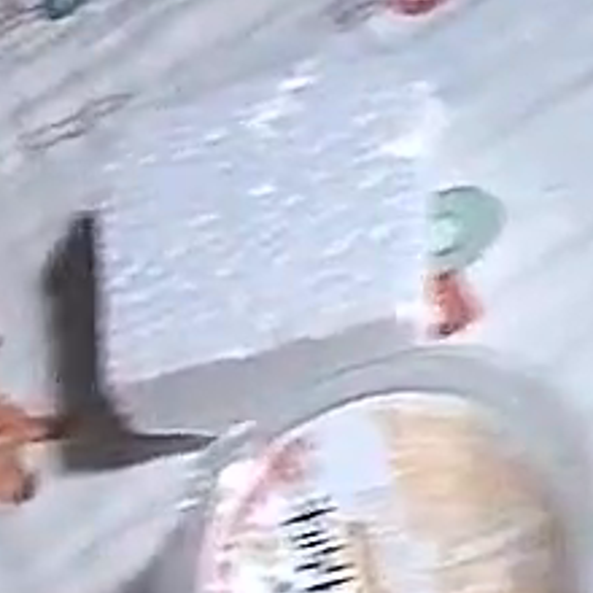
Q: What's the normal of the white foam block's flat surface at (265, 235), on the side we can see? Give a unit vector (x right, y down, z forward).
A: x=-0.27, y=-0.58, z=-0.77
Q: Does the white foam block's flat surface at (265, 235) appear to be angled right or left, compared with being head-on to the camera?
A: Left.
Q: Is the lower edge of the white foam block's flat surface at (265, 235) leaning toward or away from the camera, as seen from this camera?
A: Toward the camera.
